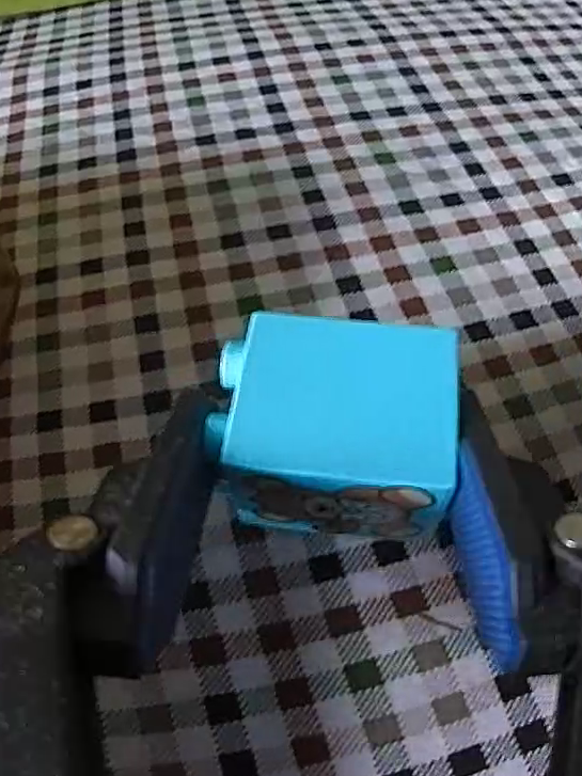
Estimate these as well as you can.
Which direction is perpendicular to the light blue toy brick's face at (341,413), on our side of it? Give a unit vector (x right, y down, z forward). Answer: x=-0.04, y=-0.46, z=-0.89
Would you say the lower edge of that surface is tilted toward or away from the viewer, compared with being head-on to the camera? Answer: toward
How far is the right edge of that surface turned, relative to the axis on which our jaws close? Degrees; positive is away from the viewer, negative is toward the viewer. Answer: -1
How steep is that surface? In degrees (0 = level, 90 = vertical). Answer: 4 degrees
